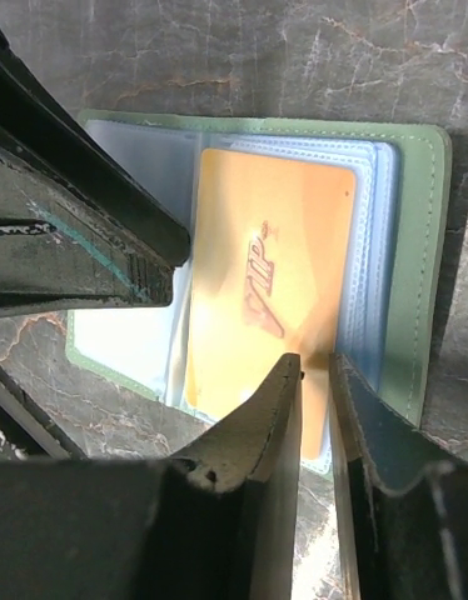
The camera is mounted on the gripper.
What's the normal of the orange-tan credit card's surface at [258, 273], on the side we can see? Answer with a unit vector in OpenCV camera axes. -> x=-0.69, y=0.08, z=-0.72
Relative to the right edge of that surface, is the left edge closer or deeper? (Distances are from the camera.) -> deeper
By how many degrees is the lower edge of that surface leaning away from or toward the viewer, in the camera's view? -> away by 3°
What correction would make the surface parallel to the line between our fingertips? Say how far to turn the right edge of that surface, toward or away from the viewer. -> turn it away from the viewer by 34°
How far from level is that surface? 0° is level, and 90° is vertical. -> 2°
